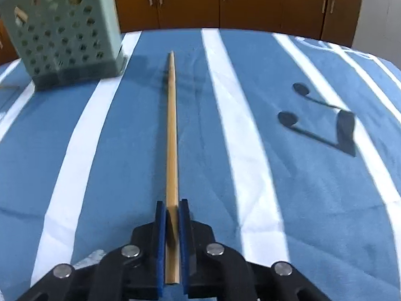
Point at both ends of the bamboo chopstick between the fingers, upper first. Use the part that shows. 171,51 and 173,283
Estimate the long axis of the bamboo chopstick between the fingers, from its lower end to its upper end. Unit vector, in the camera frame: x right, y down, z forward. x=-0.09, y=-0.75, z=0.65
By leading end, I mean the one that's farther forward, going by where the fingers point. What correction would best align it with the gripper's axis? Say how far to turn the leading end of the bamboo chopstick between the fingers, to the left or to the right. 0°
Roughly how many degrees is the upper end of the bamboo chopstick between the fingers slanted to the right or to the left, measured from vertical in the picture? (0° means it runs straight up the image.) 0°
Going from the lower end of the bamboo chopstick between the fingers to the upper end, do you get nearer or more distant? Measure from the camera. More distant
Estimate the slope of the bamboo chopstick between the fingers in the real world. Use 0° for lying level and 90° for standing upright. 0°
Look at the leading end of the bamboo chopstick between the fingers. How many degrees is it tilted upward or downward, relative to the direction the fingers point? 35° up
